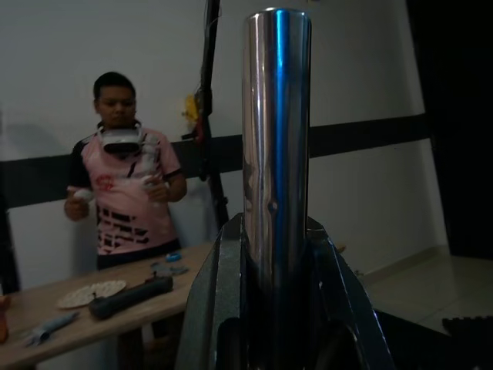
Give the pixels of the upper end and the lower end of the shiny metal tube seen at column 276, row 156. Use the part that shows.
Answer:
column 279, row 8 and column 273, row 292
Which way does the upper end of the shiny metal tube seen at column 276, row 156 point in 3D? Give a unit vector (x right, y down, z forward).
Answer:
[0.02, -1.00, -0.01]
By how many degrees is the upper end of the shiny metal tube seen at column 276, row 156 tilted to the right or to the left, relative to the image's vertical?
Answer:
1 degree right
